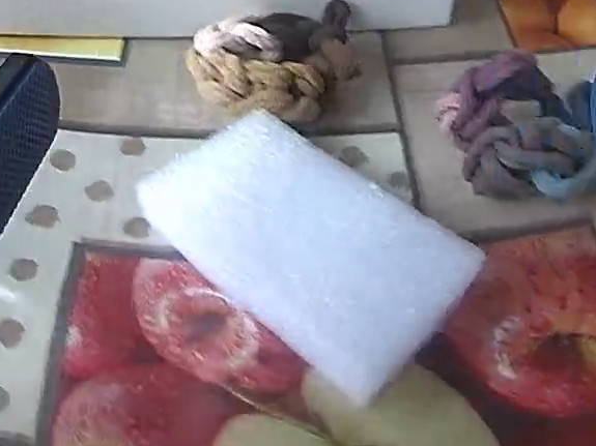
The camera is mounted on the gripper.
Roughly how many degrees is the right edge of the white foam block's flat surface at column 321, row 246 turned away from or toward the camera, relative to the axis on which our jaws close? Toward the camera by 1 deg
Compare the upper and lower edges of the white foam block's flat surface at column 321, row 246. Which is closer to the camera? The lower edge
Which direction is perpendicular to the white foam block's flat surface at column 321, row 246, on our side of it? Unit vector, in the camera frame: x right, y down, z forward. (-0.05, -0.51, -0.86)
